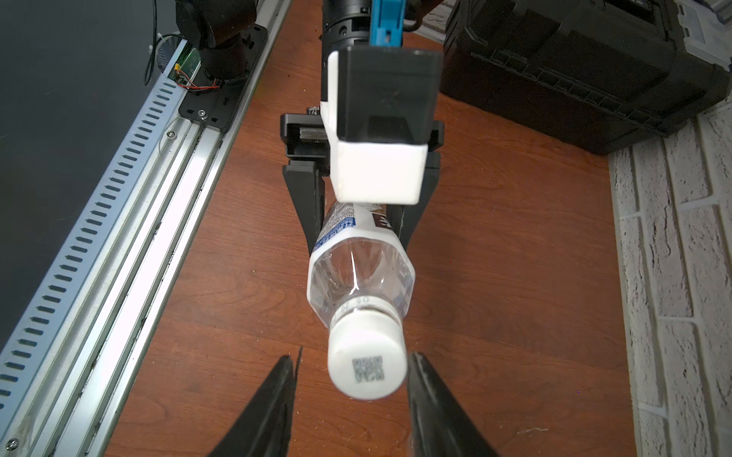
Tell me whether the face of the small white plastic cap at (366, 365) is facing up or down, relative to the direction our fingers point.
up

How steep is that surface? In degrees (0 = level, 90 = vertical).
32°

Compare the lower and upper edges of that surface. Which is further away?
lower

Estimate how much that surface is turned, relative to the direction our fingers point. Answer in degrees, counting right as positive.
2

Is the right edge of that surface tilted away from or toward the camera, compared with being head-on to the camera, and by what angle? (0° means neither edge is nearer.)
5° away

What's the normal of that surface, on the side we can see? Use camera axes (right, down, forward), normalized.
(0.07, 0.28, -0.96)

